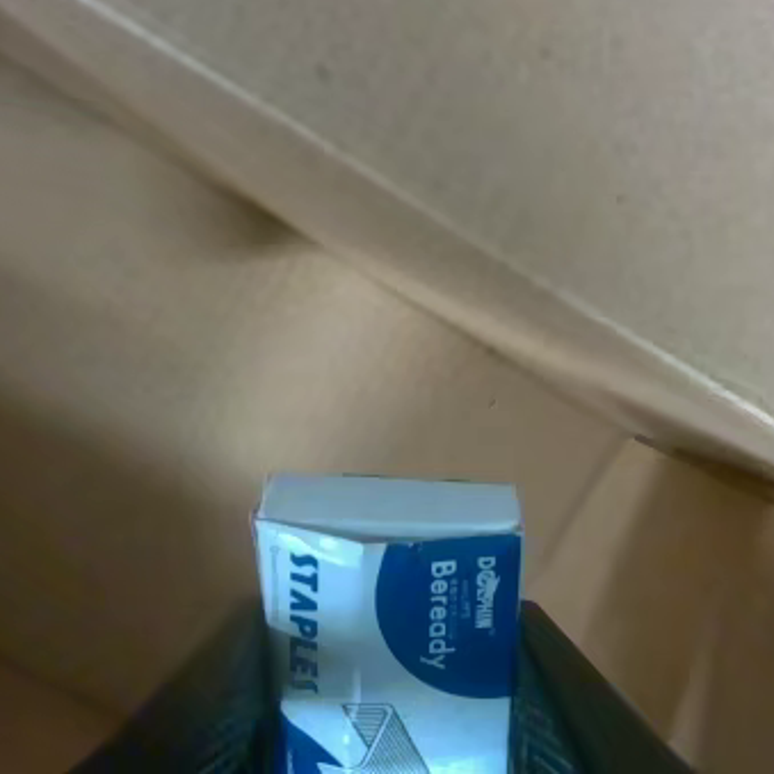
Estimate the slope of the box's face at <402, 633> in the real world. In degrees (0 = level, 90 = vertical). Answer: 10 degrees.
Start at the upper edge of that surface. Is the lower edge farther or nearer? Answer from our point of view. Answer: Farther.
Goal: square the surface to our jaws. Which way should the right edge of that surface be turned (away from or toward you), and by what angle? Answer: 0 degrees.
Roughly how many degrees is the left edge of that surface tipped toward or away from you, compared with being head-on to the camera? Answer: 1 degree toward.
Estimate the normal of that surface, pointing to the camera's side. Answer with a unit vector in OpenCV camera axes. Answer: [-0.01, 0.27, -0.96]
